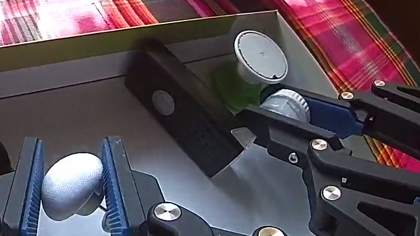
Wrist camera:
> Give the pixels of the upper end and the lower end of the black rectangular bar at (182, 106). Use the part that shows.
(132, 49) and (229, 163)
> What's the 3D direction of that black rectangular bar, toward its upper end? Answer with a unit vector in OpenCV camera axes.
x=-0.65, y=-0.75, z=0.06
